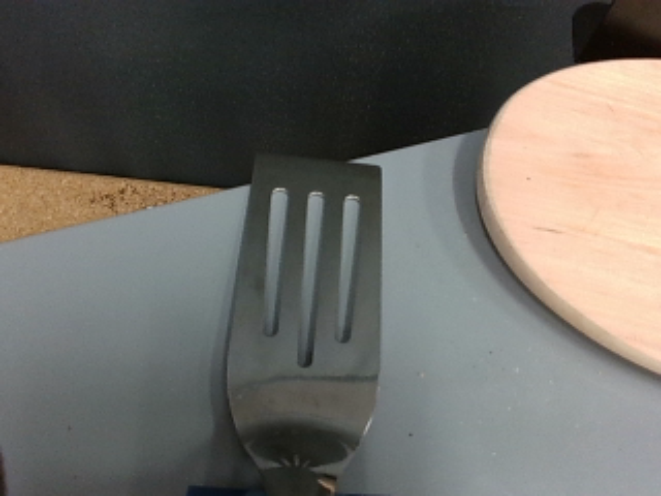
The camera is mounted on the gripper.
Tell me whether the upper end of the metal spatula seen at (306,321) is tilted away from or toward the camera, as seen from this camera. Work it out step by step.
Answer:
Ends: upper (310,159); lower (302,495)
Axis, lower to upper (right, down, forward): x=0.00, y=-0.88, z=0.48
Result: away
